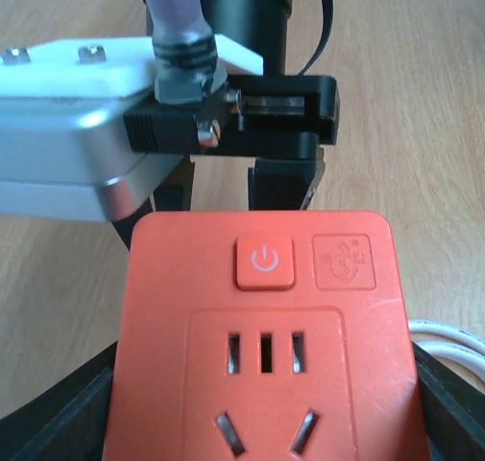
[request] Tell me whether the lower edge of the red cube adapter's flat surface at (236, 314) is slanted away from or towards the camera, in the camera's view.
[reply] towards
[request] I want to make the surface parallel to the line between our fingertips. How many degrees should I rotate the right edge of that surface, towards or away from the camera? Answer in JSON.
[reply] {"turn": "towards", "degrees": 2}
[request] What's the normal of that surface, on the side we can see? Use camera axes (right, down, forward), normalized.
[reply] (-0.03, -0.40, -0.92)
